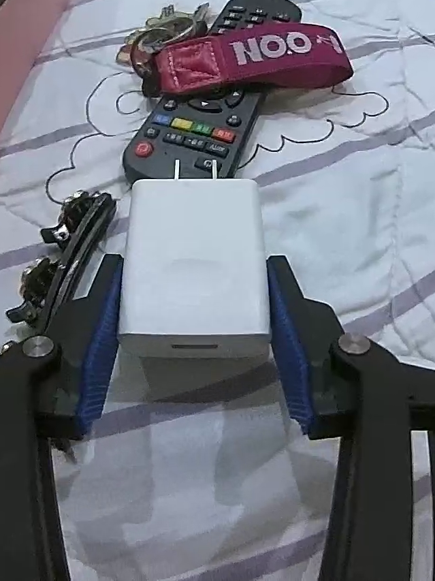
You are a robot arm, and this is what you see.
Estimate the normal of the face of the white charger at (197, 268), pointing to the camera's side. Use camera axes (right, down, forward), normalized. (0.02, -0.40, -0.92)
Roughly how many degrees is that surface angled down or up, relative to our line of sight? up by 26°
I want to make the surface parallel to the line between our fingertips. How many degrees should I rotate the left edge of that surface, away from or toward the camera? turn it toward the camera by 2°
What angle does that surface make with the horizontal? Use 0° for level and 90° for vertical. 1°
